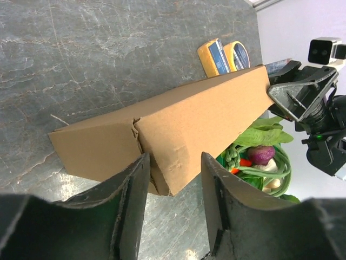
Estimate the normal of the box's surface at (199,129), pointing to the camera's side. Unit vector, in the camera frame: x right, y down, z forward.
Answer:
[0.70, -0.14, -0.70]
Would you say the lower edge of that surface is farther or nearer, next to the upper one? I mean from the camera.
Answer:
Nearer
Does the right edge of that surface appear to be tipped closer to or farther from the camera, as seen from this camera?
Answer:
Farther from the camera
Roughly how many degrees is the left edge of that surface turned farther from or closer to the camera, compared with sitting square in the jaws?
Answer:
45 degrees closer to the camera
